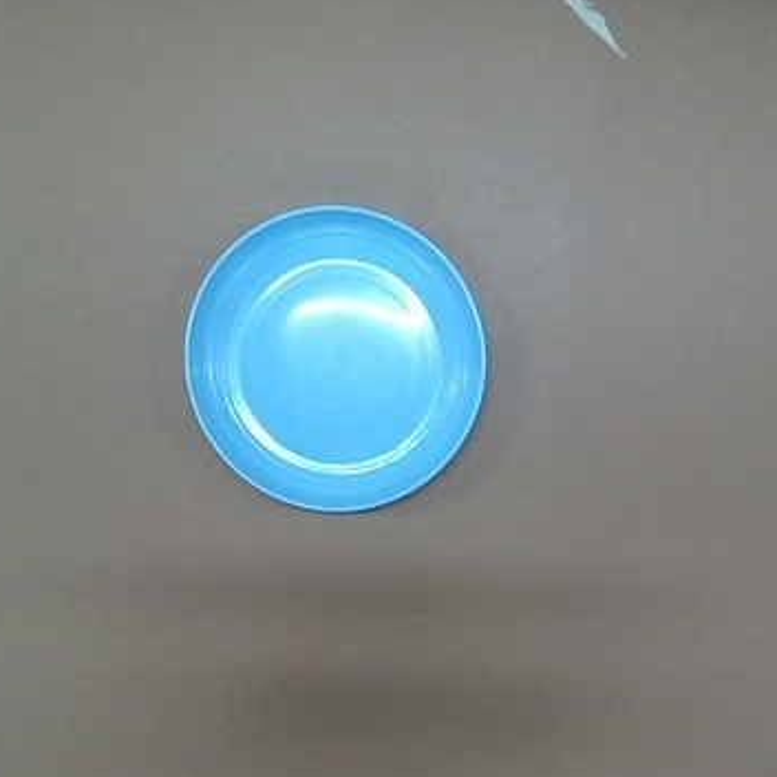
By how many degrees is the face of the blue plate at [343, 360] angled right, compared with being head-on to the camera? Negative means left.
-4
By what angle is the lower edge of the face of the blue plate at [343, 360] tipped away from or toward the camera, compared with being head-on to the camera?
2 deg toward
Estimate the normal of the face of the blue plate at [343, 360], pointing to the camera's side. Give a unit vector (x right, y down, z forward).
(-0.02, 0.00, -1.00)
